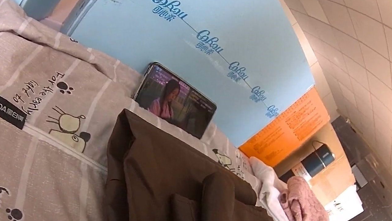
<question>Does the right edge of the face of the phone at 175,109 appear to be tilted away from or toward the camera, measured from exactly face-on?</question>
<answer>Away.</answer>
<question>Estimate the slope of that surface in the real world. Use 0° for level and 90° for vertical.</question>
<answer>60°.</answer>
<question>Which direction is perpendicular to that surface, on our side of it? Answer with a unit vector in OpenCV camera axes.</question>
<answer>(0.67, 0.20, -0.71)</answer>
